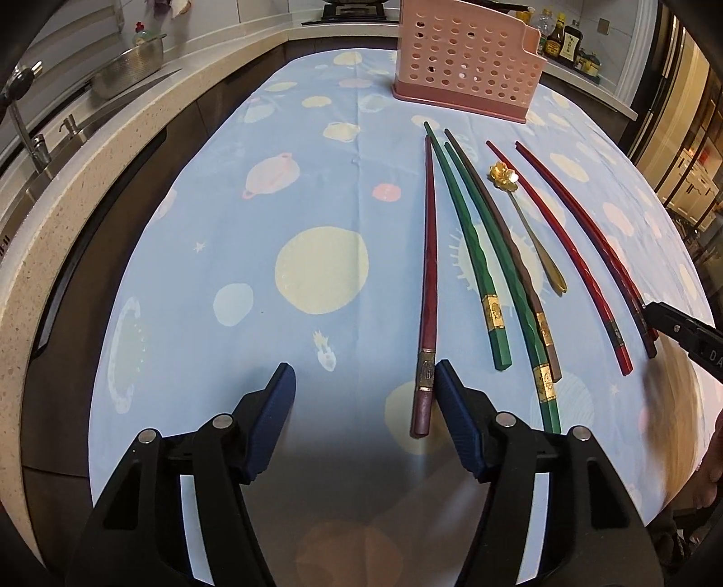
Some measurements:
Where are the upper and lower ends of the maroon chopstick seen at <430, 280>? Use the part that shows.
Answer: <426, 122> and <418, 438>
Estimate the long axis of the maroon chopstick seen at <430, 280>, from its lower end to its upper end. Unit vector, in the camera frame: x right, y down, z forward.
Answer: x=0.15, y=-0.86, z=0.49
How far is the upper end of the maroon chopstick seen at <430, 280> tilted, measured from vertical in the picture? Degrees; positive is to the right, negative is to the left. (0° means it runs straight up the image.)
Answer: 1
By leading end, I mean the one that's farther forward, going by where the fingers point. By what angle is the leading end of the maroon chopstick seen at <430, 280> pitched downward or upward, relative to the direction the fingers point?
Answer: upward by 45°
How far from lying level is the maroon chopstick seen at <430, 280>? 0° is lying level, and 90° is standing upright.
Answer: 1°
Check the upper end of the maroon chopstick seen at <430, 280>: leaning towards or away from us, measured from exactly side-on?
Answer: away from us
